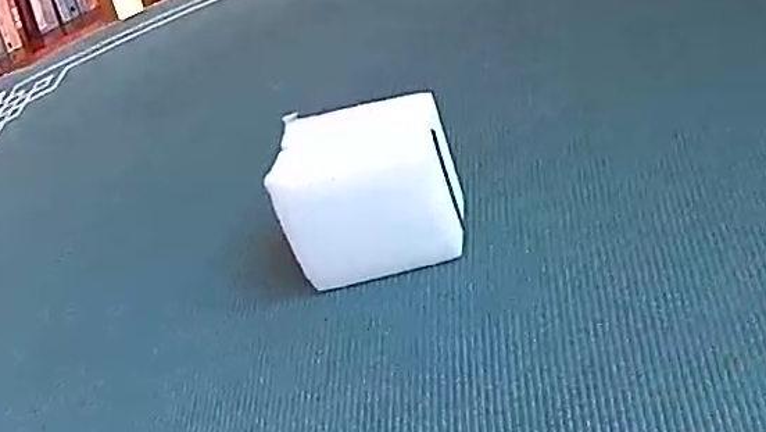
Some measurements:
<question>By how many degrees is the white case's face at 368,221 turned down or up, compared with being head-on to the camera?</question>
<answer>36° down</answer>
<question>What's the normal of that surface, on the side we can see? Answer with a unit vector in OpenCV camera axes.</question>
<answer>(-0.07, 0.58, -0.81)</answer>
